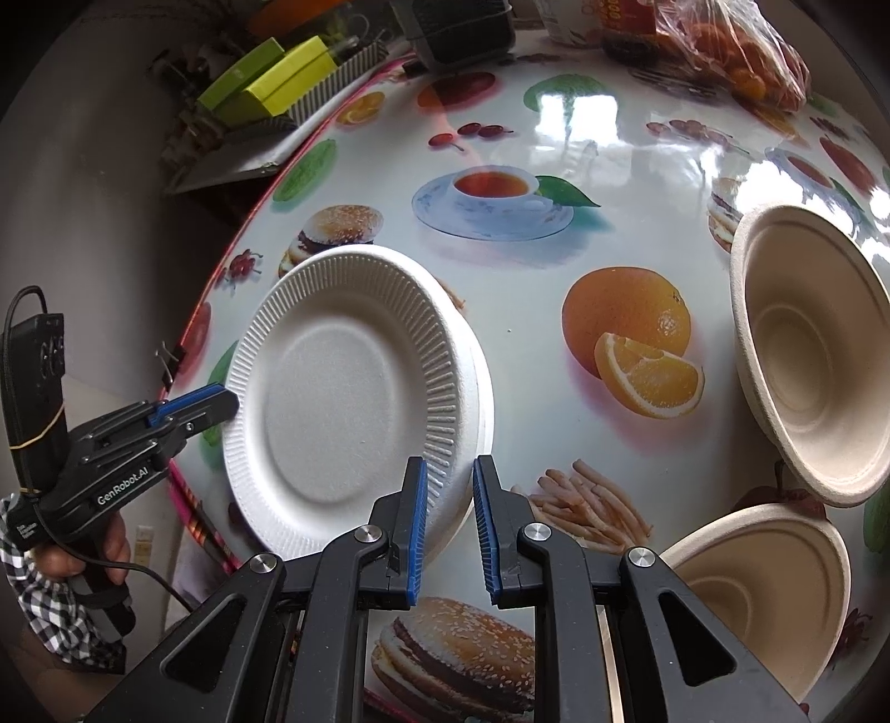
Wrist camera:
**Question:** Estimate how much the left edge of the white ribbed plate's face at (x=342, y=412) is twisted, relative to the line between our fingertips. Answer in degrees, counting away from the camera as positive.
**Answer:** 23

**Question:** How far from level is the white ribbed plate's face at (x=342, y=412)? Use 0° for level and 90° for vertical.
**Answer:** 7 deg

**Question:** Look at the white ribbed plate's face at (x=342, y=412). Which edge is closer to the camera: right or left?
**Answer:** Right

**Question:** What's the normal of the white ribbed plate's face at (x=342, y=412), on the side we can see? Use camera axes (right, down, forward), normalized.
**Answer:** [-0.39, -0.20, -0.90]

